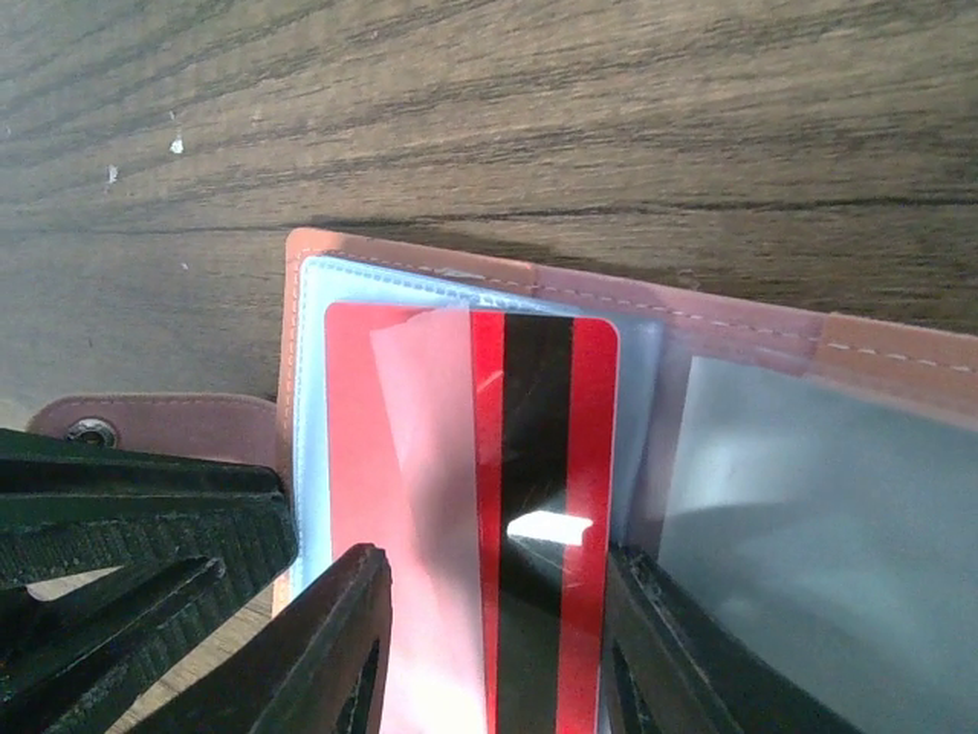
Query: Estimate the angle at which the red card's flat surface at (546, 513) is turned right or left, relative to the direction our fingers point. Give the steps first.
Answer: Normal (right, down, forward): (-0.37, 0.14, -0.92)
Fingers: (0.01, -0.42, 0.91)
Result: Left by 22°.
